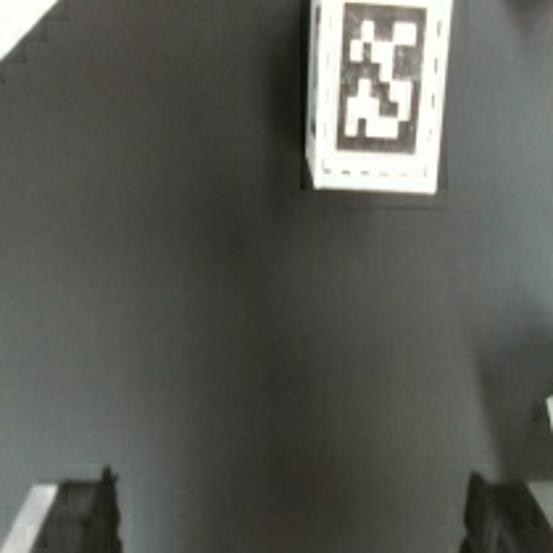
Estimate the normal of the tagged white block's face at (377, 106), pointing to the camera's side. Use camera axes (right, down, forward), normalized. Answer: (0.00, 0.27, -0.96)
